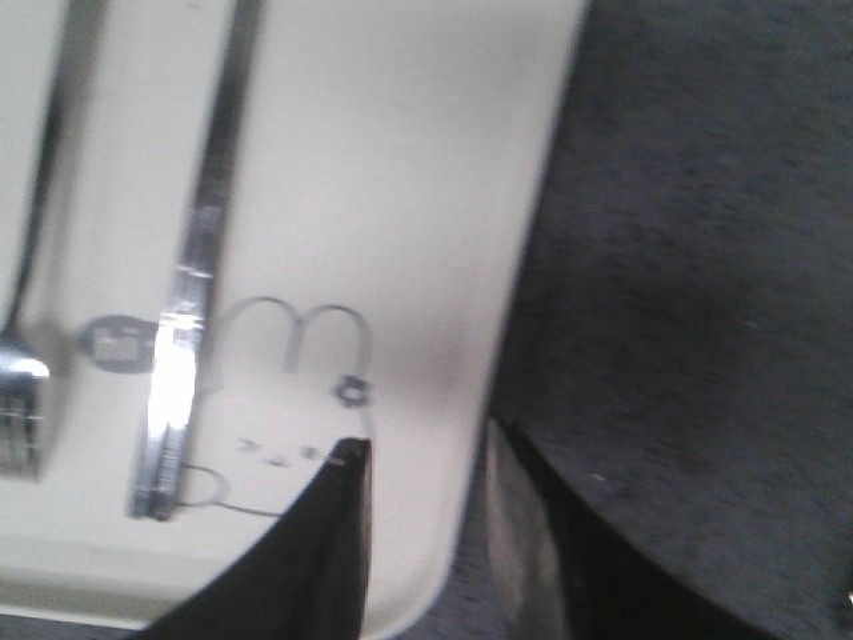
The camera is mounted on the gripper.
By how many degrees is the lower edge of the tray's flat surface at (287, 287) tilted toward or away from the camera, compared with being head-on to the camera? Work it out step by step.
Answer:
Normal (right, down, forward): x=0.05, y=0.12, z=-0.99
Result: away by 4°
